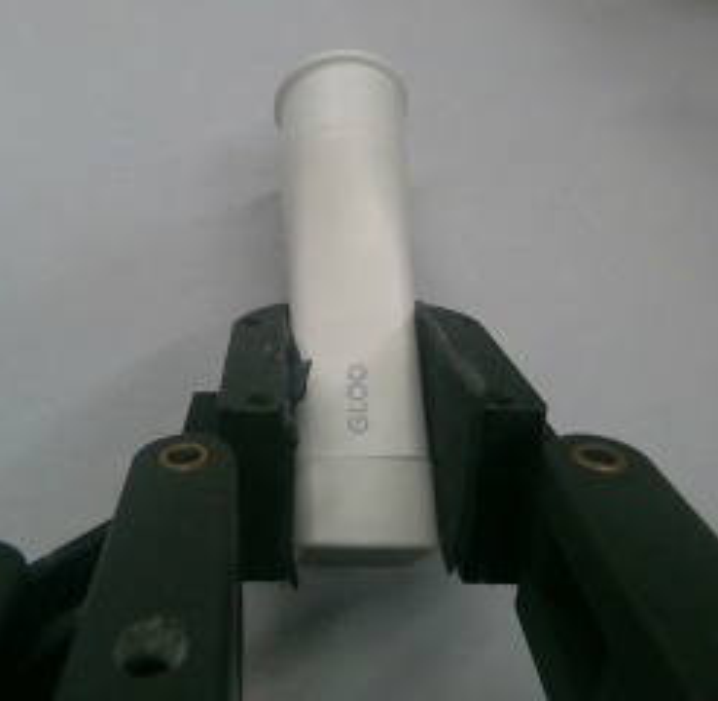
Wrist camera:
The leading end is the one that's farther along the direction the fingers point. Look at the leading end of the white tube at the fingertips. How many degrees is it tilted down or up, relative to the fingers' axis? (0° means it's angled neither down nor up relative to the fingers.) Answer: 52° up
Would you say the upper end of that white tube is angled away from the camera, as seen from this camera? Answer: Yes
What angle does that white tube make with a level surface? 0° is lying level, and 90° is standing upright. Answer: 9°
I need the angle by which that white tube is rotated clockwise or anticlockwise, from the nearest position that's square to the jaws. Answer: 2° anticlockwise
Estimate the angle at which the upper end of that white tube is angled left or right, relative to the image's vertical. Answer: 4° left
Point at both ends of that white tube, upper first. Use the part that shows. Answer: column 333, row 53 and column 369, row 562
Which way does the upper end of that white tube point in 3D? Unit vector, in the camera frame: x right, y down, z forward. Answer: x=-0.07, y=-0.94, z=0.34
